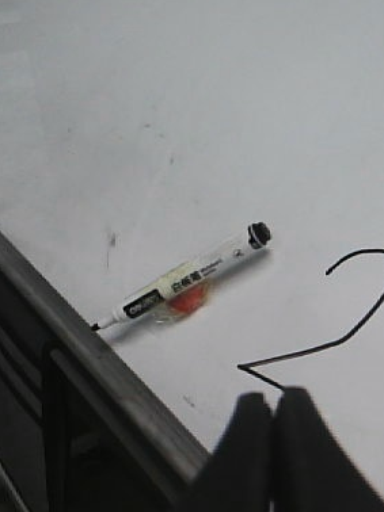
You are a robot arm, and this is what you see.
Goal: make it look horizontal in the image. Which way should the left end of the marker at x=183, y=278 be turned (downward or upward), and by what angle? Turn it 28° upward.
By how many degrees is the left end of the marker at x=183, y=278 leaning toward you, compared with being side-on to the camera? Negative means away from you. -19
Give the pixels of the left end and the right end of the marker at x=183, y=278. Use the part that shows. x=92, y=327 and x=270, y=232
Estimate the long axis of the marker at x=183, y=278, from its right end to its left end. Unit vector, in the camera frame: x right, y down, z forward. (-0.84, 0.46, 0.29)
